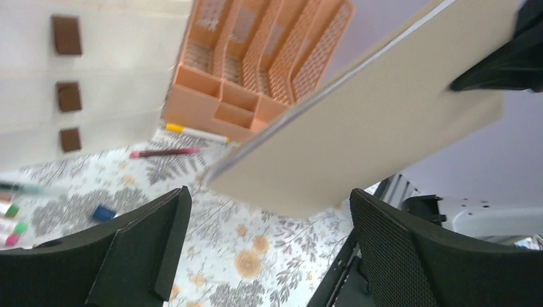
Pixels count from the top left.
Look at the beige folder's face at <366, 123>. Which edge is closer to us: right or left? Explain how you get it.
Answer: Normal (right, down, forward): [0.29, 0.76, -0.58]
Result: left
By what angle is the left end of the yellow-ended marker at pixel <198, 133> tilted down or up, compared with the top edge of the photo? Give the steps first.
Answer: Ends: left <165, 125>; right <230, 141>
Result: 13° up
